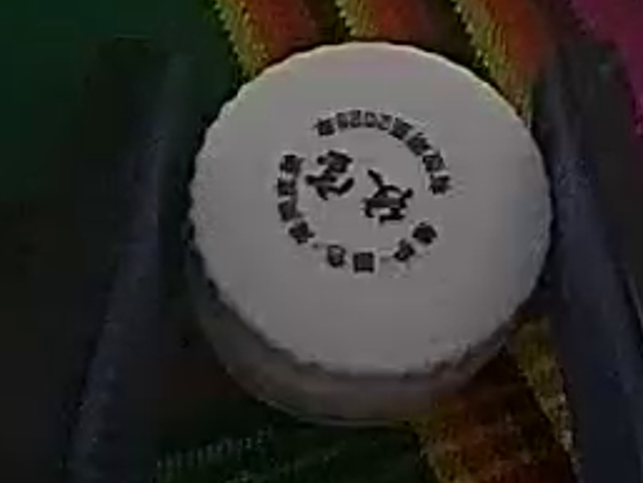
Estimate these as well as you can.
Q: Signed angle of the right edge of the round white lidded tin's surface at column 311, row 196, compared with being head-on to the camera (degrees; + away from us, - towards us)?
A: 4
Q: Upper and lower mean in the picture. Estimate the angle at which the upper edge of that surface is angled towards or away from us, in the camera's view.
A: Away by 17°.
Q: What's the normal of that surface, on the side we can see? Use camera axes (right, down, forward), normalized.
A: (0.07, -0.26, -0.96)
